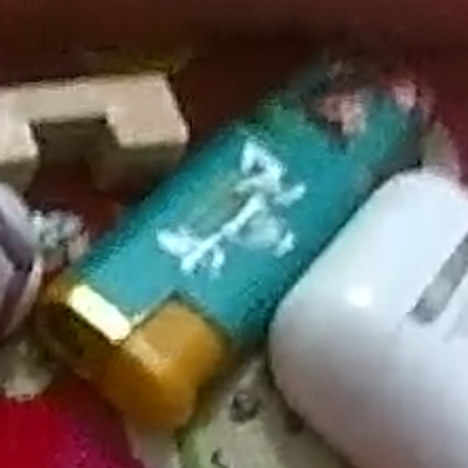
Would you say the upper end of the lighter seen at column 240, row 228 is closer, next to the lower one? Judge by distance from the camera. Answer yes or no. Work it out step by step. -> Ends: upper column 384, row 68; lower column 89, row 384
Axis, lower to upper (right, down, forward): [0.51, -0.52, 0.68]
Result: No
